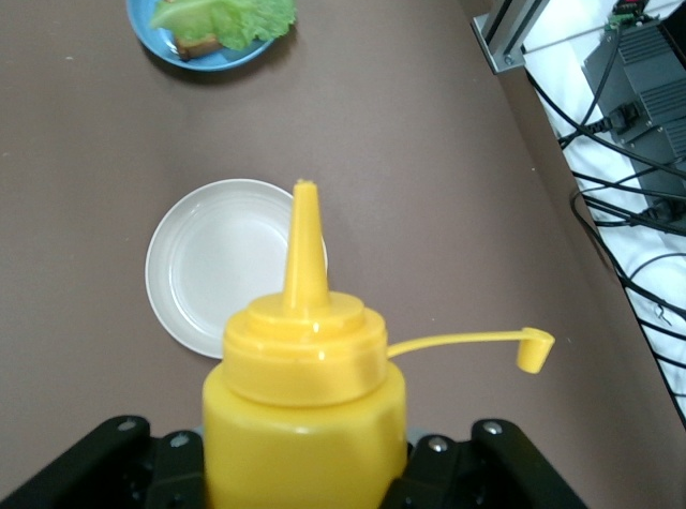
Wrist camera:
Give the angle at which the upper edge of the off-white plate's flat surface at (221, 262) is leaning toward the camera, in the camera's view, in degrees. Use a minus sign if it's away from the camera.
-8
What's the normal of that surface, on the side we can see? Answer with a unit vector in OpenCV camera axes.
[0.01, -0.14, -0.99]
